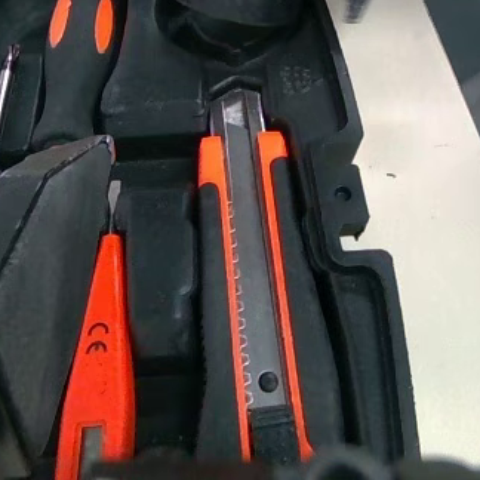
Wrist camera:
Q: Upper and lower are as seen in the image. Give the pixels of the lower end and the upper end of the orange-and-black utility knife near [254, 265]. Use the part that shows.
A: [275, 465] and [236, 89]
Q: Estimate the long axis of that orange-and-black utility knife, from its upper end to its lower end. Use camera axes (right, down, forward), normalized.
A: x=0.08, y=0.87, z=-0.48
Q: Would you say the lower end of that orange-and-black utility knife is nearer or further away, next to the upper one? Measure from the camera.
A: Nearer
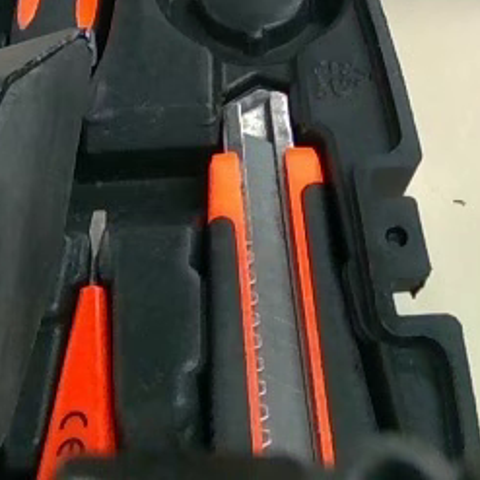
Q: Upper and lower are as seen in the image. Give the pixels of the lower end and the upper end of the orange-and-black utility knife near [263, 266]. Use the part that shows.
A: [271, 467] and [256, 90]
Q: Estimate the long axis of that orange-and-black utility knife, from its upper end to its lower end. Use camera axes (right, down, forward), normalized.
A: x=0.02, y=0.87, z=-0.49
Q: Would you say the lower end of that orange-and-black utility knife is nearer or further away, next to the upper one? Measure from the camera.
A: Nearer
